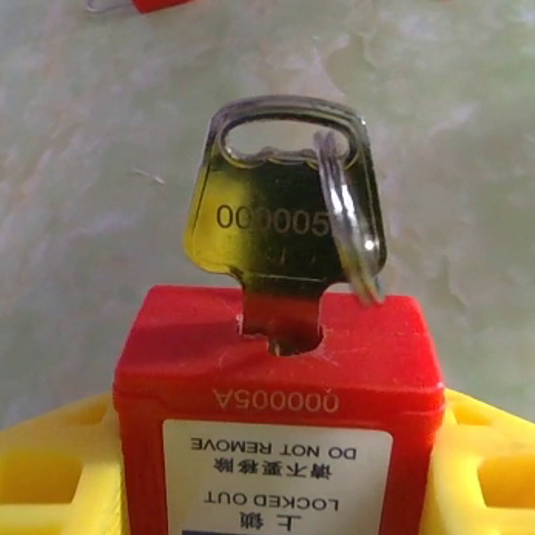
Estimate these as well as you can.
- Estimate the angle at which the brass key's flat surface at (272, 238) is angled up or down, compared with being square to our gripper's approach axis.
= 27° up.
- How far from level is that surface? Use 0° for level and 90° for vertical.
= 32°.
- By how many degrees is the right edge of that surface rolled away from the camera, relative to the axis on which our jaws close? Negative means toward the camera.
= -4
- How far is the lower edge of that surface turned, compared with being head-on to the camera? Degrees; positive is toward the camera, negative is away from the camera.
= -6
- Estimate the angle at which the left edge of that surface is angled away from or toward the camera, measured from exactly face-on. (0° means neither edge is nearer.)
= 4° away from the camera.
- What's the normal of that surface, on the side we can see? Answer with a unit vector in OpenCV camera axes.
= [-0.08, 0.15, -0.99]
